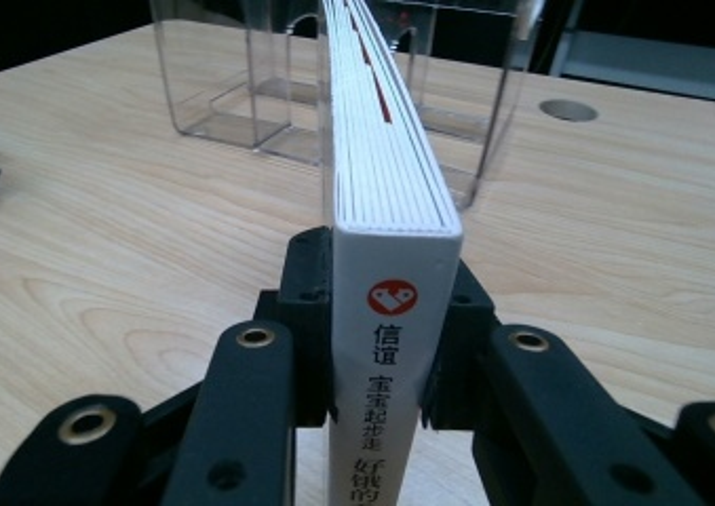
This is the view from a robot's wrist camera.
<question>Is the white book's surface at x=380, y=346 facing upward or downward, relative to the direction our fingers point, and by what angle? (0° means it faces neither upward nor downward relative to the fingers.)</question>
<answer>15° downward</answer>
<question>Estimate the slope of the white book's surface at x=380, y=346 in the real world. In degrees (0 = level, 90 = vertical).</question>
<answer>83°</answer>
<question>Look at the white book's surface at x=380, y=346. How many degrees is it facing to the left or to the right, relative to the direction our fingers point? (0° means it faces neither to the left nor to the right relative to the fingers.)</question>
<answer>0°</answer>
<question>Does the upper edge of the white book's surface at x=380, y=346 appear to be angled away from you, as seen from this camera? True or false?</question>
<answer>false</answer>
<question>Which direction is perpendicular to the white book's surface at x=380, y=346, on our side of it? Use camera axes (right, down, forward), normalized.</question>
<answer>x=0.06, y=0.55, z=-0.83</answer>
